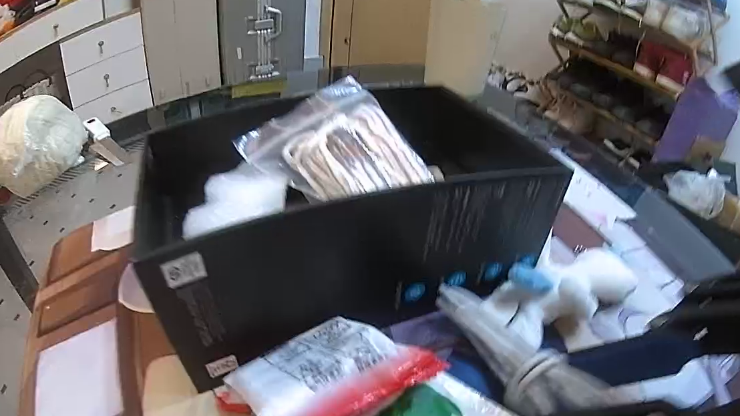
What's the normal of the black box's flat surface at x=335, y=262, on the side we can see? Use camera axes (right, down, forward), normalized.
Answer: (0.39, 0.50, -0.77)
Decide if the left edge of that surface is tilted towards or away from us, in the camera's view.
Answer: towards
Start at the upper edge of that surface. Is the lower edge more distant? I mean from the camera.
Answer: yes
